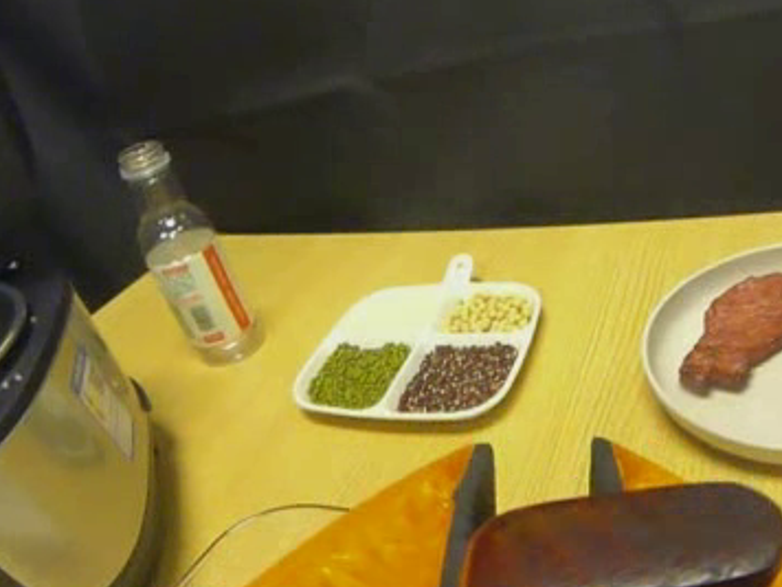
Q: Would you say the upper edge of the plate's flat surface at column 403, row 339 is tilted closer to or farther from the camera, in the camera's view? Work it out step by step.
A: Normal (right, down, forward): [-0.30, -0.84, -0.45]
Result: farther from the camera
